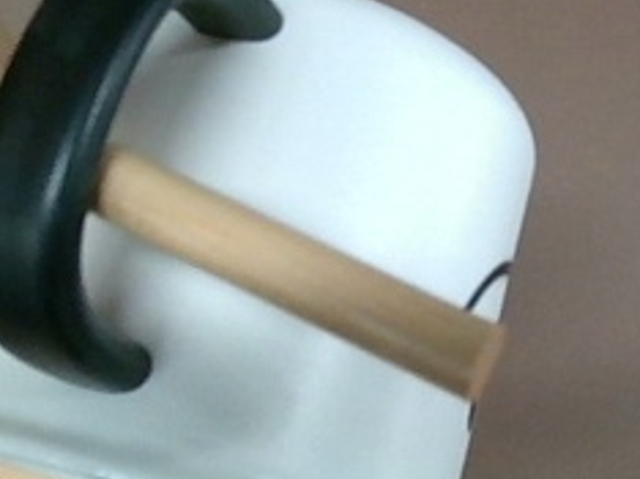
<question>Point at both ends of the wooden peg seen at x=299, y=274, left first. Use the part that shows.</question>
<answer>x=95, y=177 and x=495, y=367</answer>
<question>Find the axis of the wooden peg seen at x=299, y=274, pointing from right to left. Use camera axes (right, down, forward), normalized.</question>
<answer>x=-0.86, y=-0.41, z=0.31</answer>
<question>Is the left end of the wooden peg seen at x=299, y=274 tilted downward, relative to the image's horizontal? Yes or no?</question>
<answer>No</answer>
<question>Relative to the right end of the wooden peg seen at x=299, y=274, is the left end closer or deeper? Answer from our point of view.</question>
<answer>Deeper</answer>
